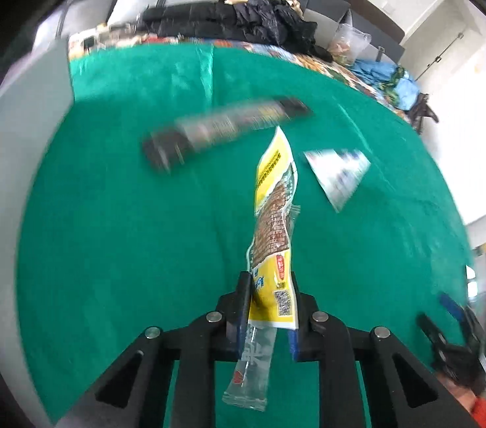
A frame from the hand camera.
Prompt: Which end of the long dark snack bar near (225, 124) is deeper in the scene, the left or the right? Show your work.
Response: Ends: left (144, 158); right (309, 103)
Axis, right to left (right, down, forward): x=-0.73, y=0.51, z=-0.46
Result: The right end

